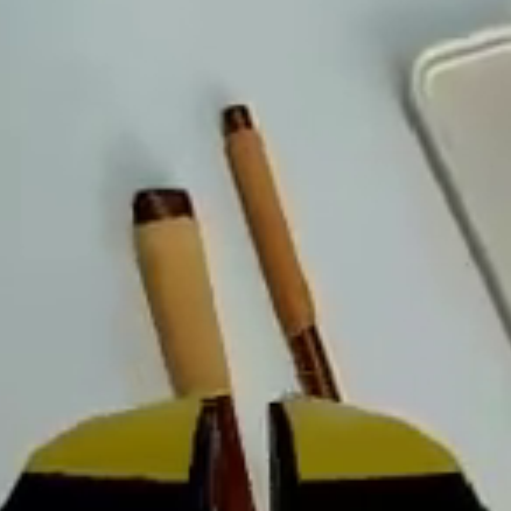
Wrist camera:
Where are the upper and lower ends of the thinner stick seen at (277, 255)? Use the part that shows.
(230, 106) and (324, 404)

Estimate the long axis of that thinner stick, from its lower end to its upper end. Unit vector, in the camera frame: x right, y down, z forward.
(-0.28, -0.93, 0.23)

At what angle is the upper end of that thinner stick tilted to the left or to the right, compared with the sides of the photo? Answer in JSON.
{"direction": "left", "degrees": 17}

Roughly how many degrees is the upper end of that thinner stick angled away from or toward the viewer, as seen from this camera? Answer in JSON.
{"direction": "away", "degrees": 13}

